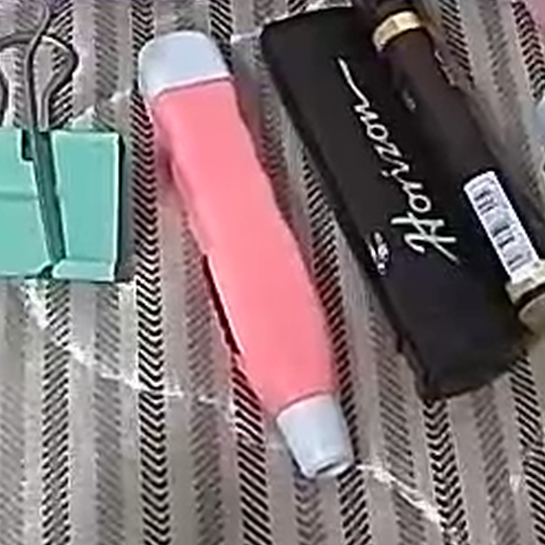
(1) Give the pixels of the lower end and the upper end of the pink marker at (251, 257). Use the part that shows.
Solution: (335, 480) and (167, 33)
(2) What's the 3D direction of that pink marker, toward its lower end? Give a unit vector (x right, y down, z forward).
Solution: x=0.33, y=0.86, z=-0.40
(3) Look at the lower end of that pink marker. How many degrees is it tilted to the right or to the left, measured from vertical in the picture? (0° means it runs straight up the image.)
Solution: 21° right
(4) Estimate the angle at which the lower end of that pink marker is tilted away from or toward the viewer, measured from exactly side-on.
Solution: 25° toward
